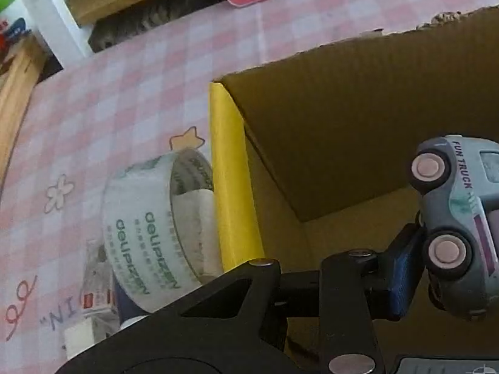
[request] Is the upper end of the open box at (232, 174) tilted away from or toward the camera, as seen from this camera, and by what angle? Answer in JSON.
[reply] {"direction": "away", "degrees": 38}
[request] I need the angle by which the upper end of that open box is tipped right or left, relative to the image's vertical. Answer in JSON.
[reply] {"direction": "left", "degrees": 8}
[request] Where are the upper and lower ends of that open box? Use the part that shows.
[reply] (222, 82) and (249, 266)
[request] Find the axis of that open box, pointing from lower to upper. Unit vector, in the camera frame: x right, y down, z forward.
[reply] [-0.14, -0.81, 0.57]
